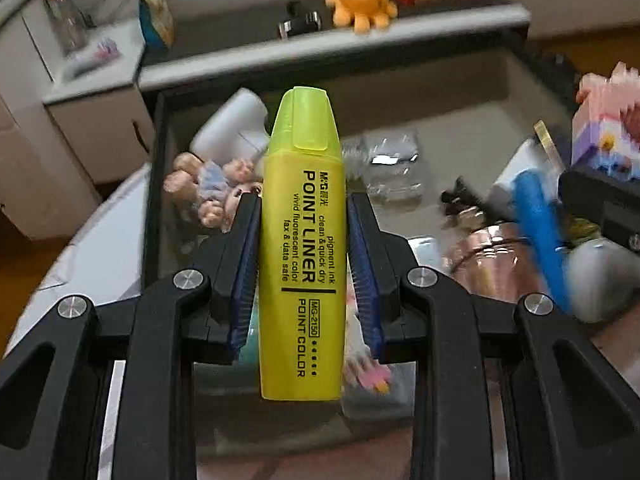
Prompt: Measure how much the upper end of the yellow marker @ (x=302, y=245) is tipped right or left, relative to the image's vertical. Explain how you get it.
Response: Ends: upper (x=305, y=86); lower (x=298, y=400)
Result: 1 degree right

